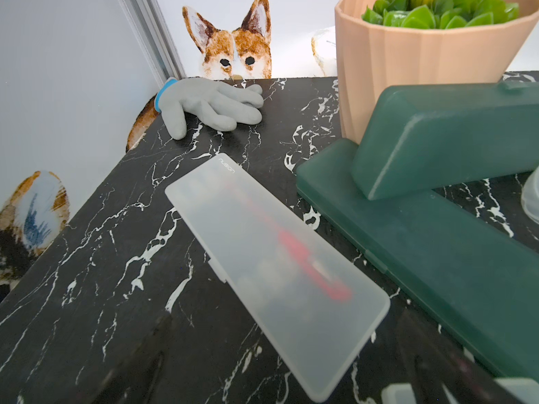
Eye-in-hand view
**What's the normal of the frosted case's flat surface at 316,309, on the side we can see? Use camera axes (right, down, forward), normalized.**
(-0.19, -0.64, -0.75)

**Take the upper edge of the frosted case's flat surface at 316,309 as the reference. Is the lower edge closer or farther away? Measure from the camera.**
closer

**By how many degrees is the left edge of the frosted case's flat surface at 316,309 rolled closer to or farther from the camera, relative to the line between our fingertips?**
7 degrees farther

